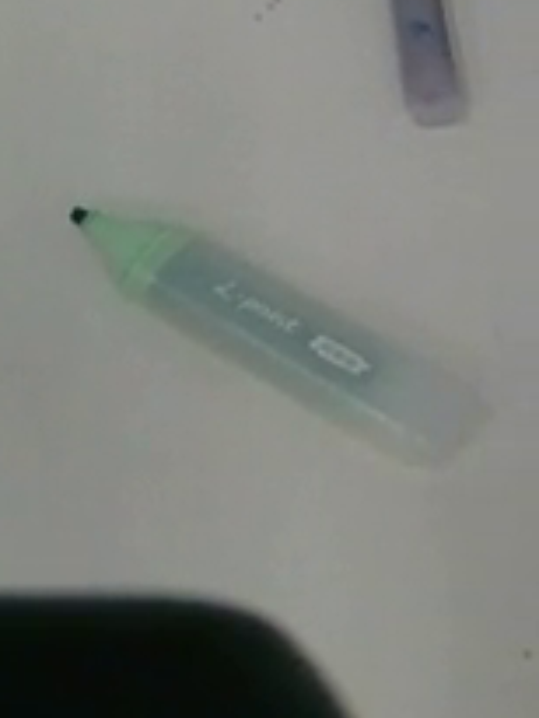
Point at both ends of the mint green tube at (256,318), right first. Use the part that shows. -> (465,442) and (75,211)
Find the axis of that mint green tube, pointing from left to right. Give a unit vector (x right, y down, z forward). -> [0.81, 0.55, -0.18]
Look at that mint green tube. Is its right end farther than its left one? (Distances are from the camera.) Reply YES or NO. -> NO
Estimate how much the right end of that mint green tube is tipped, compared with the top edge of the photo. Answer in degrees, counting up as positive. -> -31
